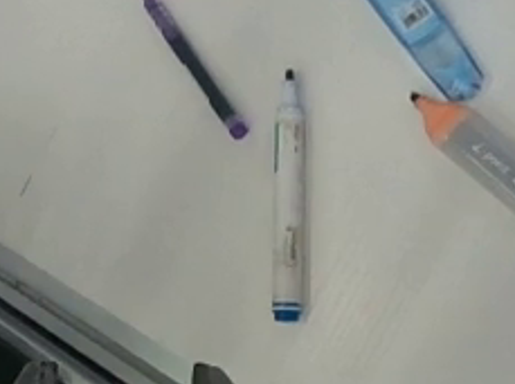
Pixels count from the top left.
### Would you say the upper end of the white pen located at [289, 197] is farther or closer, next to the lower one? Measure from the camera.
farther

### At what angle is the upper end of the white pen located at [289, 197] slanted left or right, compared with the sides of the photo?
right by 1°

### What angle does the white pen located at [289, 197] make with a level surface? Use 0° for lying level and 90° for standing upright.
1°

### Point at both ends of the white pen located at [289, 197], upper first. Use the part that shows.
[291, 70] and [286, 322]

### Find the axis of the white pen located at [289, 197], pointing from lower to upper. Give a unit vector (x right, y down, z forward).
[0.02, -0.97, 0.23]

